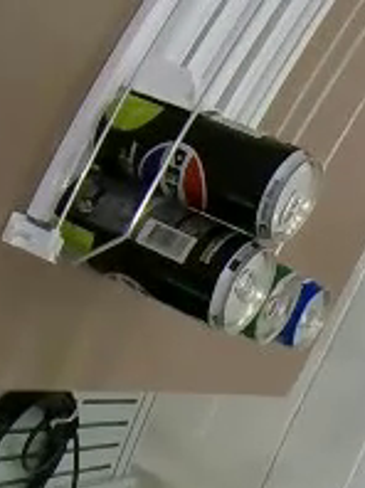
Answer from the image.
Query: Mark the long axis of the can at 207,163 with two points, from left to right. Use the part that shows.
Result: 102,122 and 312,207
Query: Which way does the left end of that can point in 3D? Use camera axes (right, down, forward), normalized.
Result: x=-0.82, y=-0.38, z=0.42
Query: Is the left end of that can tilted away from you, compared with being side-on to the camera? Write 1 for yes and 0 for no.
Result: 1
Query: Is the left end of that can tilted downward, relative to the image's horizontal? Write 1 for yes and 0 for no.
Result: 0
